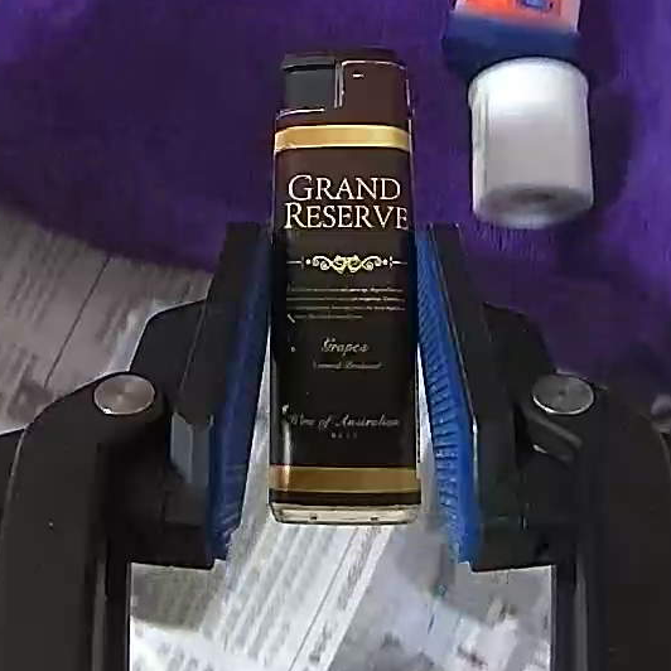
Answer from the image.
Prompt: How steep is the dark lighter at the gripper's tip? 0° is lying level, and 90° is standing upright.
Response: 7 deg

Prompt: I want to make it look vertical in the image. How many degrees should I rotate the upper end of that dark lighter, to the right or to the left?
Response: turn it to the right by 1 deg

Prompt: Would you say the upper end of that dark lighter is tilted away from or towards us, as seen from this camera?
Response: away from us

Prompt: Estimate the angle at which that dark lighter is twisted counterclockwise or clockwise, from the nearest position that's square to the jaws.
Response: counterclockwise by 1 deg

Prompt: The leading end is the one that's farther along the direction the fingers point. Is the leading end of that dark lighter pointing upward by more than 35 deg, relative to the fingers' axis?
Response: yes

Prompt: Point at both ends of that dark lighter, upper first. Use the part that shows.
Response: [337, 50] and [346, 524]

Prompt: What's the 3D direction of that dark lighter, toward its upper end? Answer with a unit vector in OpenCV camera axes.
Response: (-0.02, -1.00, 0.08)

